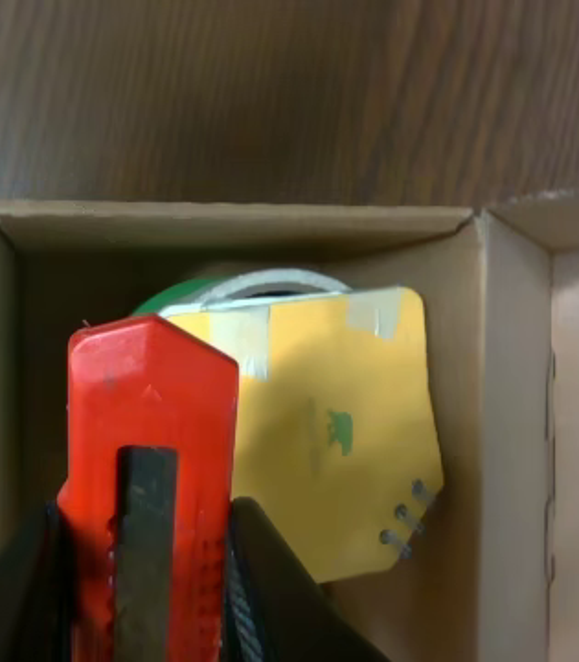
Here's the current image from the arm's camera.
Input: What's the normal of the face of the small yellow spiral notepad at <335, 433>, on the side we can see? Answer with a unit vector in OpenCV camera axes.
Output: x=0.46, y=0.00, z=-0.89
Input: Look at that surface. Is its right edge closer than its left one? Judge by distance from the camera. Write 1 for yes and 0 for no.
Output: 0
